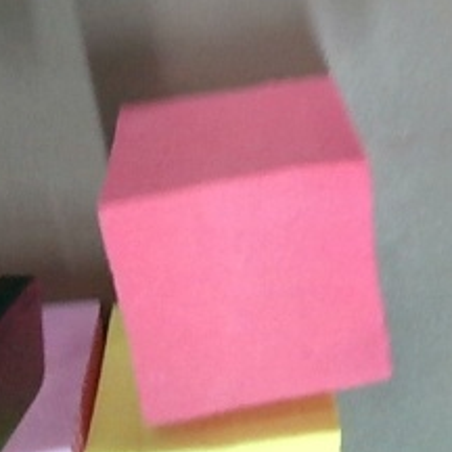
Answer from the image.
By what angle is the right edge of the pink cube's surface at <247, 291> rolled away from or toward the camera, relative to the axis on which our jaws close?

9 degrees away from the camera

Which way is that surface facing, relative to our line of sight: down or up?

down

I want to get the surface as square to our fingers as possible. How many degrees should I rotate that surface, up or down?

turn it 10 degrees up

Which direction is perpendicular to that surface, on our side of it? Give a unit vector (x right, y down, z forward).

(0.04, 0.48, -0.88)

